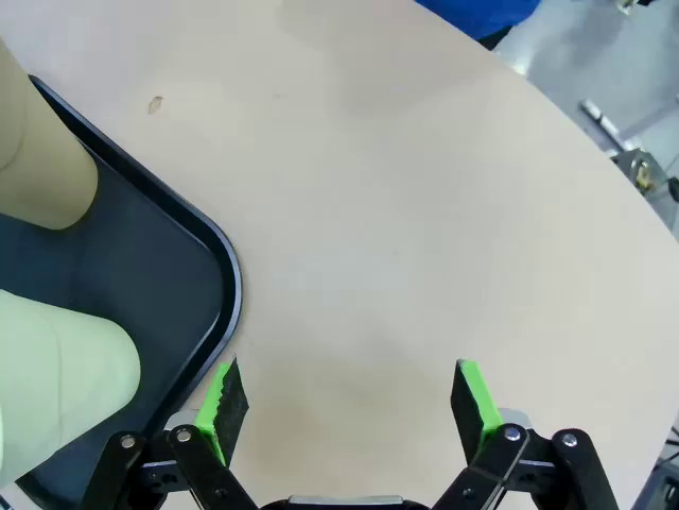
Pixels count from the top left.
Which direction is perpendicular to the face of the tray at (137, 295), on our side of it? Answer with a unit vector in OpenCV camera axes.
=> (0.11, -0.19, -0.98)
